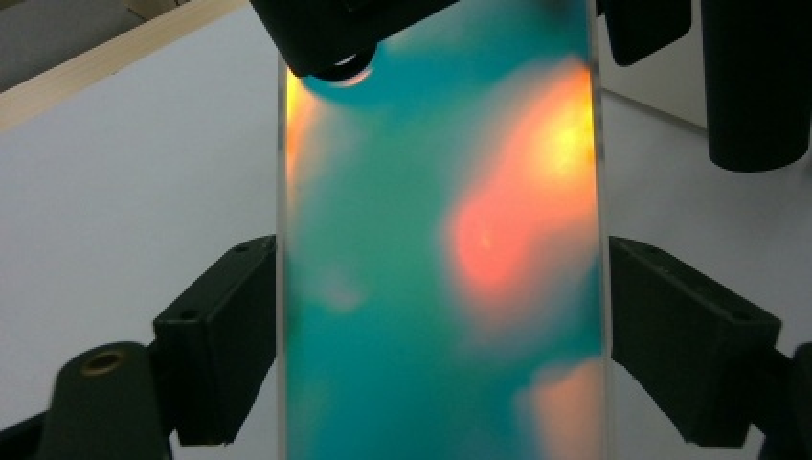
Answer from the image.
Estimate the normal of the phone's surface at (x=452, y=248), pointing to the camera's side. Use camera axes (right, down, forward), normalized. x=0.05, y=-0.03, z=-1.00
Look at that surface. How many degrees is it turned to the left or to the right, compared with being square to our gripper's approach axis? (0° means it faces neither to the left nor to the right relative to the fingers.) 3° right.
